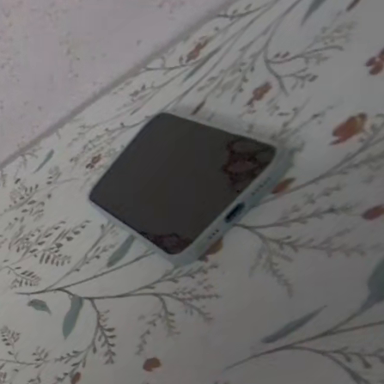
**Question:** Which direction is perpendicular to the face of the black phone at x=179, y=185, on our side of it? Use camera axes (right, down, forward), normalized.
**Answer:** x=-0.62, y=-0.57, z=-0.53

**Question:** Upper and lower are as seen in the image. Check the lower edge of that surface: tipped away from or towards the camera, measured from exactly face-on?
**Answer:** towards

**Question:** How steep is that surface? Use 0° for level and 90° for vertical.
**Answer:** 1°

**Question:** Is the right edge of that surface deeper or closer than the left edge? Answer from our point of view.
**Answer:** closer

